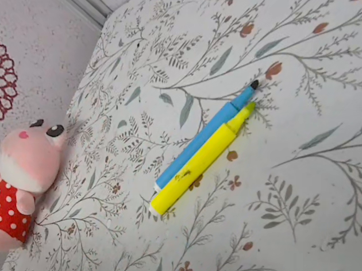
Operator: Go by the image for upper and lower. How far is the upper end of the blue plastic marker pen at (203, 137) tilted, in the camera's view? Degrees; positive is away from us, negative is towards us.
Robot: -2
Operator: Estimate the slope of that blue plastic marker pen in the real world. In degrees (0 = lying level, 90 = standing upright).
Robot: 5 deg.
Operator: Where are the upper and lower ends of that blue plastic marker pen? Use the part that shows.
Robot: (258, 81) and (154, 187)
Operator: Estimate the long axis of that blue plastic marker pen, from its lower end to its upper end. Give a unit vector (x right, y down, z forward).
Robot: x=0.71, y=-0.70, z=-0.07
